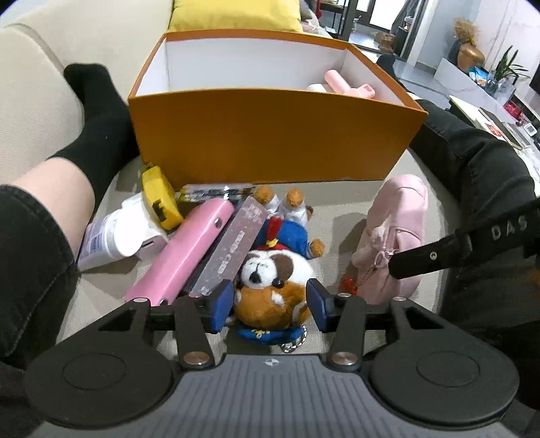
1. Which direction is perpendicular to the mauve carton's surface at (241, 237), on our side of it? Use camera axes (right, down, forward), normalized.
(0.48, -0.28, -0.83)
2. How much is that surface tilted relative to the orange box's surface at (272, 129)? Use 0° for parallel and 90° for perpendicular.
72°
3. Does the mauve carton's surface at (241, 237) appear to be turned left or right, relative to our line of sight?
right
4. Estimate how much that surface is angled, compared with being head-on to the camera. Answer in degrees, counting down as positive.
-13
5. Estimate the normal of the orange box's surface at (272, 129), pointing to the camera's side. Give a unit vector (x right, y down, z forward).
(0.19, 0.83, -0.53)
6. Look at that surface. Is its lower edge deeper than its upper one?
yep
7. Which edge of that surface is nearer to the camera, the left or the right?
left
